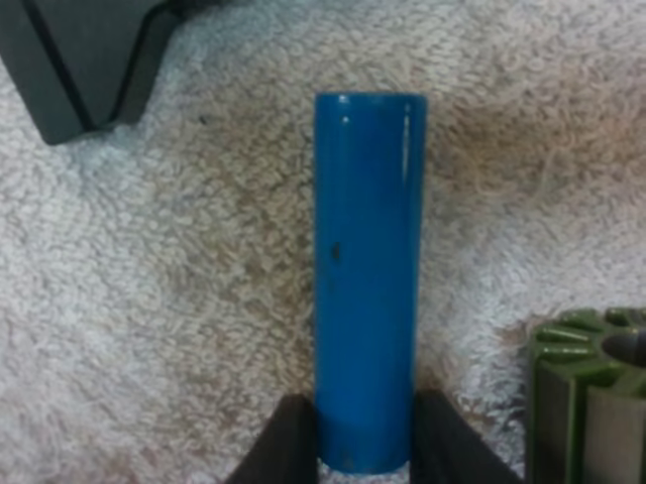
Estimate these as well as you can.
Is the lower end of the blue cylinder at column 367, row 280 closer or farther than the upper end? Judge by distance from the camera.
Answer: farther
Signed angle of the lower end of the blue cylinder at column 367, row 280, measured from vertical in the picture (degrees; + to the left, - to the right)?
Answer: 2
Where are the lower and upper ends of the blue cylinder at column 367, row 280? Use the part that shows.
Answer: column 360, row 473 and column 373, row 93
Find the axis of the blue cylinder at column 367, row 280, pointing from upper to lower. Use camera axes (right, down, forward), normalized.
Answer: x=-0.02, y=0.97, z=0.24
